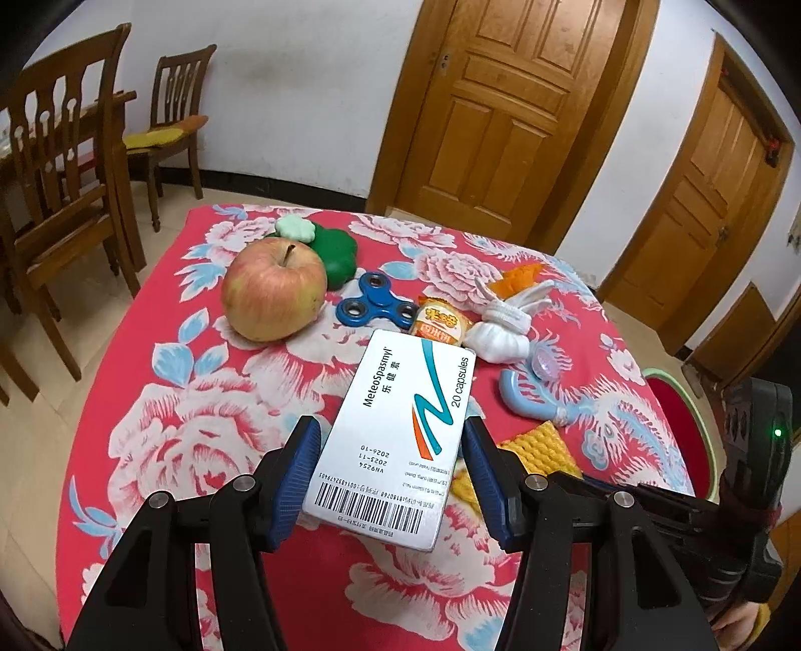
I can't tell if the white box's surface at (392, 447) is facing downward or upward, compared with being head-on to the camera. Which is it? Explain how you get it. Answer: Normal (right, down, forward): x=0.05, y=-0.68, z=-0.73
Result: upward
